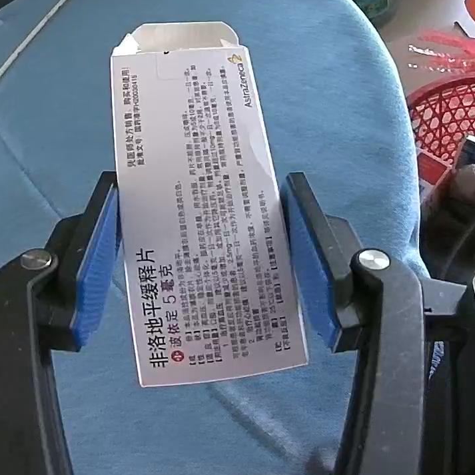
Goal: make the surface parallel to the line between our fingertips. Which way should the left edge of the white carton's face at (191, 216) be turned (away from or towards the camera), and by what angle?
turn it away from the camera by 3°
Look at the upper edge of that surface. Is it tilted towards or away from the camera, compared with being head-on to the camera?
away from the camera
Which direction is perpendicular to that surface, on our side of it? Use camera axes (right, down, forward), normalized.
x=0.15, y=-0.11, z=-0.98
